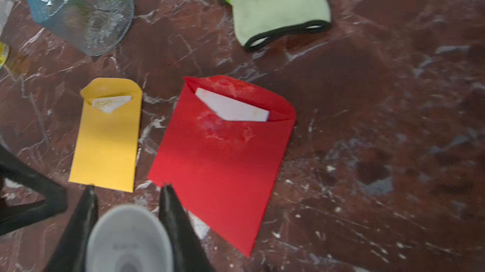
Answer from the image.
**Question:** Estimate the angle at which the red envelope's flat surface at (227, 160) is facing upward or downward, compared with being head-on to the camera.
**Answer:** 5 degrees upward

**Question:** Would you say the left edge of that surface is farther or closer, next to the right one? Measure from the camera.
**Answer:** farther

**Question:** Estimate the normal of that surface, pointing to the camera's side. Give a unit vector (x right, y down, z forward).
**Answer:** [-0.26, -0.16, -0.95]

